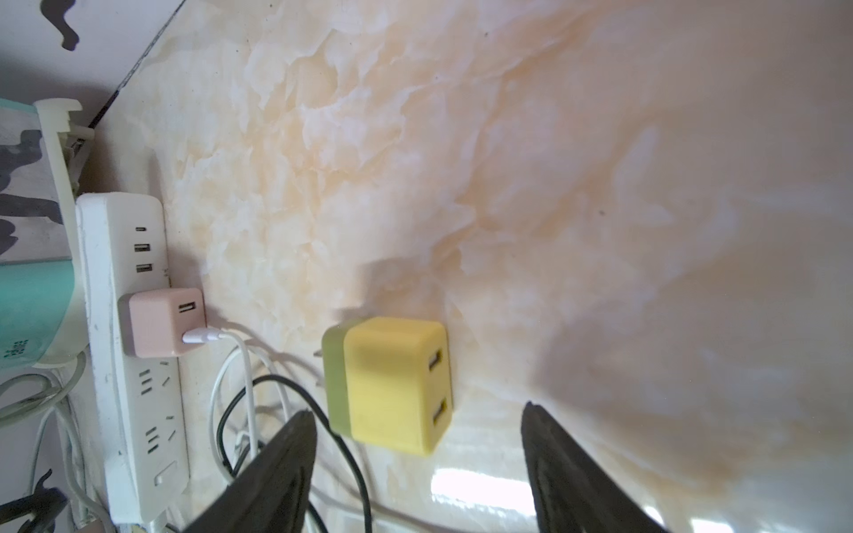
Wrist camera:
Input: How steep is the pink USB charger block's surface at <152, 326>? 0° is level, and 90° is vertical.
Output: 17 deg.
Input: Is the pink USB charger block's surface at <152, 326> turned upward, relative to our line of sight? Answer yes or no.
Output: No.
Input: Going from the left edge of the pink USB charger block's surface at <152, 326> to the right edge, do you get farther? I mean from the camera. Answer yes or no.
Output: No.
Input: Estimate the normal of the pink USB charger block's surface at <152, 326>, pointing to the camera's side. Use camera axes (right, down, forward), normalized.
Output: [-0.19, 0.11, -0.98]
